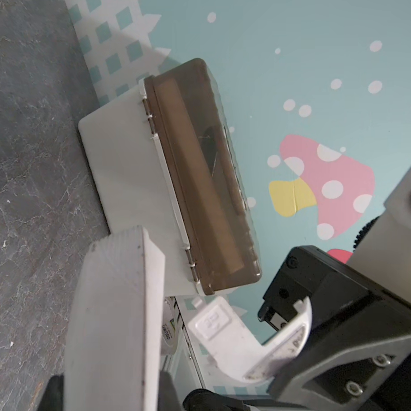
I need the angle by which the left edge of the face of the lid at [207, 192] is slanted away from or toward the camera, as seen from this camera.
toward by 4 degrees
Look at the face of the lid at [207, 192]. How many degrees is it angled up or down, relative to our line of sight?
down by 3 degrees
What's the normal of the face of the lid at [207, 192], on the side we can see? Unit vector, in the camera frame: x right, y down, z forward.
x=0.07, y=0.09, z=-0.99
